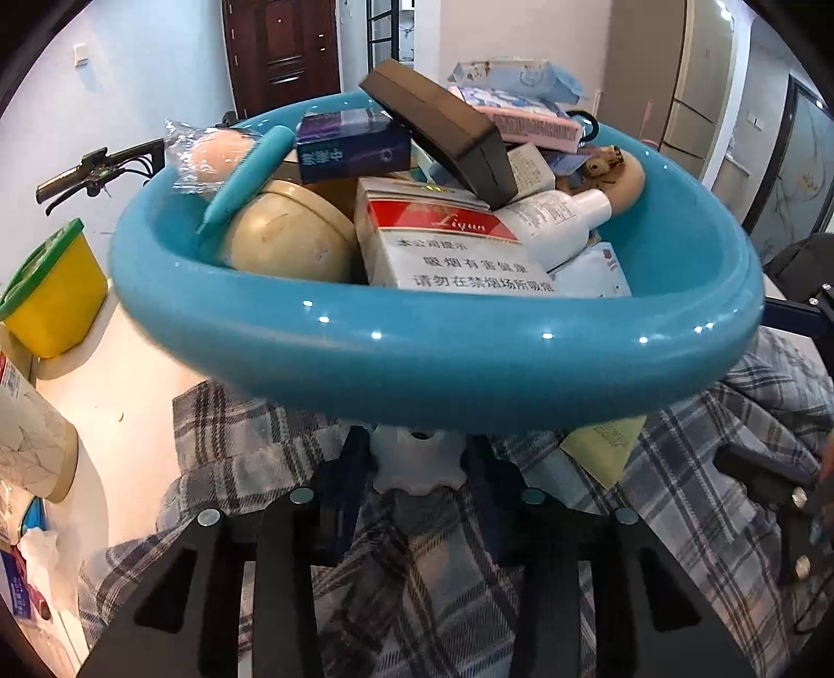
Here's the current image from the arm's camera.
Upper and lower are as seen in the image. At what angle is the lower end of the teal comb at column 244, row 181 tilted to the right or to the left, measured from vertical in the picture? Left by 39°.
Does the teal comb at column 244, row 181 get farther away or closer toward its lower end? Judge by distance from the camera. Closer.
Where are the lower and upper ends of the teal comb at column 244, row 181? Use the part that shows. column 203, row 238 and column 292, row 129
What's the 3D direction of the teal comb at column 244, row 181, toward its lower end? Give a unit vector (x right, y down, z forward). x=-0.34, y=0.89, z=-0.31
